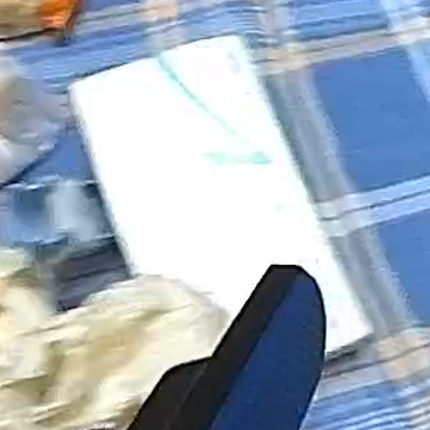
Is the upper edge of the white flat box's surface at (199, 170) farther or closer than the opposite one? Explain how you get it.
Normal (right, down, forward): x=0.01, y=-0.28, z=-0.96
Result: Farther

